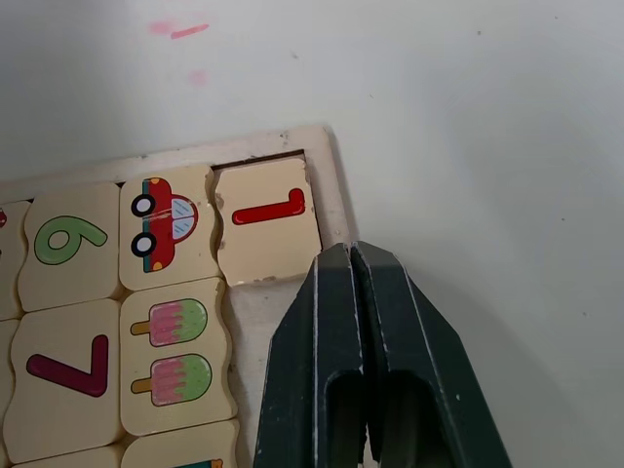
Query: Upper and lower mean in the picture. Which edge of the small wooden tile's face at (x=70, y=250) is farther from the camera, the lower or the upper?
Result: The upper edge
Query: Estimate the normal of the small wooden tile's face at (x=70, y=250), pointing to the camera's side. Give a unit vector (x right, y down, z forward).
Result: (-0.07, -0.36, -0.93)
